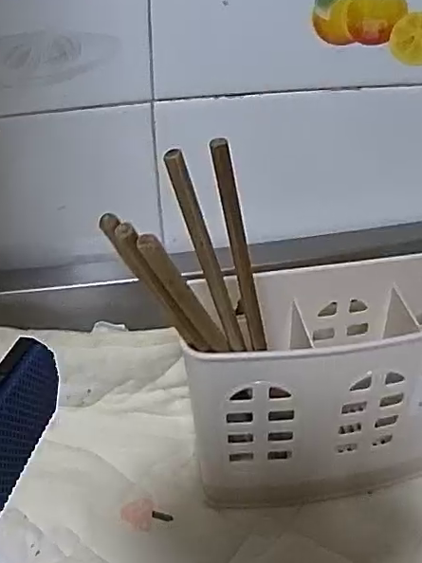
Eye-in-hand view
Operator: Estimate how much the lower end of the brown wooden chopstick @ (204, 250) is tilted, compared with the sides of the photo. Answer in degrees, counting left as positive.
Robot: -18
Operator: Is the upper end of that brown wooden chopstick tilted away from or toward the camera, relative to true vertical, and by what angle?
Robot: Toward the camera by 3°.
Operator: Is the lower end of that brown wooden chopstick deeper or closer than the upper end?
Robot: Deeper.
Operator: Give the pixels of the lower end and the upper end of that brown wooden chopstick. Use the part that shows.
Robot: (239, 351) and (171, 149)
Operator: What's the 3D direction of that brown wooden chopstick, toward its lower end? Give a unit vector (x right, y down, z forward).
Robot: [0.25, 0.74, 0.63]
